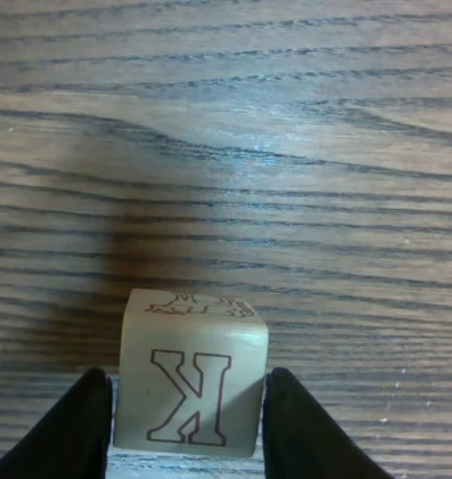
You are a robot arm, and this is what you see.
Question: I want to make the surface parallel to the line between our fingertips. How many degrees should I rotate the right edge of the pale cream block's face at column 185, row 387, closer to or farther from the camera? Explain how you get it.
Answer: Normal (right, down, forward): (0.12, 0.05, -0.99)
Line between the fingertips: (0.99, 0.01, 0.10)
Result: turn it 1 degree closer to the camera

